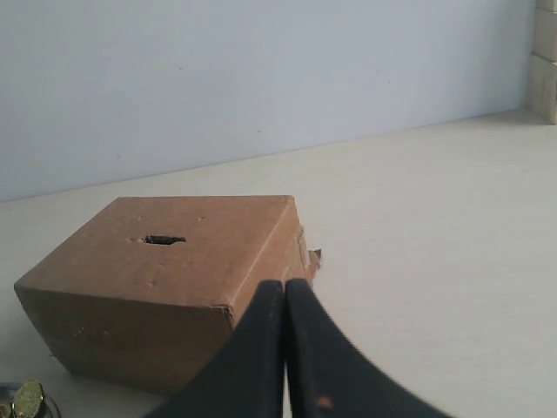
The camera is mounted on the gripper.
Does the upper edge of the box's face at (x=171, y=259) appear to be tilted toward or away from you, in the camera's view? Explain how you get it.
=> Normal (right, down, forward): (-0.23, -0.83, -0.51)
Result: Away from me
